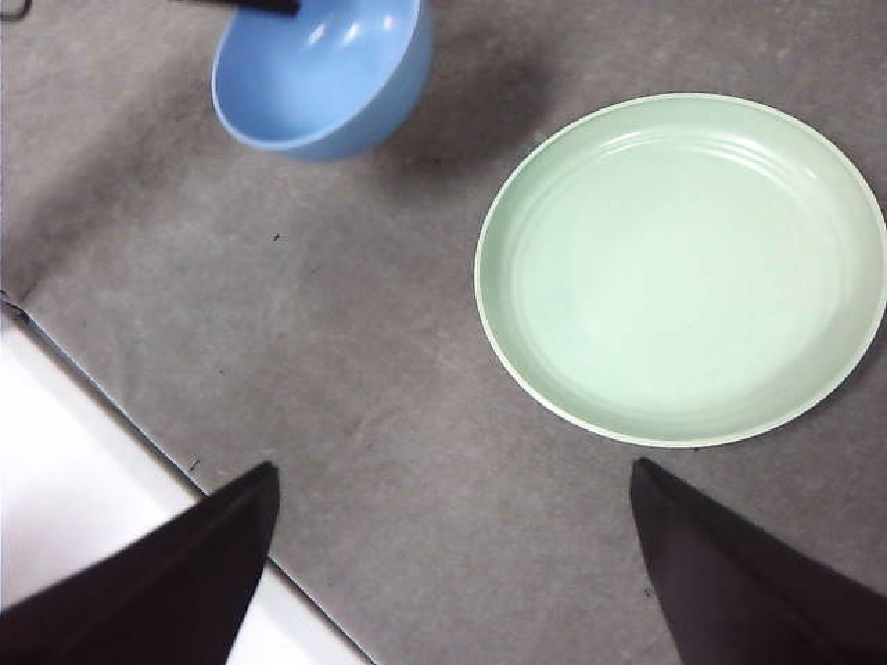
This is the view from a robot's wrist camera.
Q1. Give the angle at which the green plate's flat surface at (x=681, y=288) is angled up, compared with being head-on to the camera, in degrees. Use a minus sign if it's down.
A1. 24

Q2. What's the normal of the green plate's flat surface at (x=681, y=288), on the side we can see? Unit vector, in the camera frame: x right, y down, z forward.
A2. [-0.30, -0.34, -0.89]

